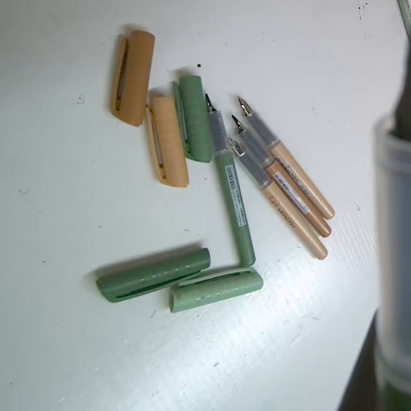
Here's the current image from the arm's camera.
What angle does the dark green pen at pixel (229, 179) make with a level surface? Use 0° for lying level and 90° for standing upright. 0°.
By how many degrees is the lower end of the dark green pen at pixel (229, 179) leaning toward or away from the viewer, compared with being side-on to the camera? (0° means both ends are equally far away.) Away from the viewer by 4°.
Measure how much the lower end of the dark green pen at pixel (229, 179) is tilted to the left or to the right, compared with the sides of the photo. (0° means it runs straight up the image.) To the right by 13°.
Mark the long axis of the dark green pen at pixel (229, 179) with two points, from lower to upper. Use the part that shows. (249, 266) and (209, 94)
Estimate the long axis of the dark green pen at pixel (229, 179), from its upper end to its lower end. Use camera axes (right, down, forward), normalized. (0.26, 0.96, 0.10)
